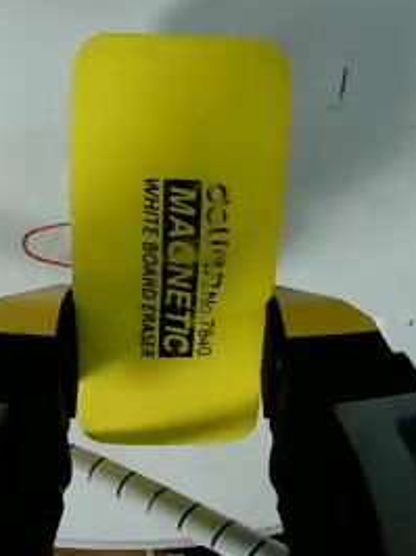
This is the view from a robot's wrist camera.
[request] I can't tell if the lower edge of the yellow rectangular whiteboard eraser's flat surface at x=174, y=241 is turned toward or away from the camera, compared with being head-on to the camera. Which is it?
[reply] away
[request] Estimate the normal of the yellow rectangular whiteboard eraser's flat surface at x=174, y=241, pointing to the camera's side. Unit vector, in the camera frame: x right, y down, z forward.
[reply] [0.14, 0.32, -0.94]
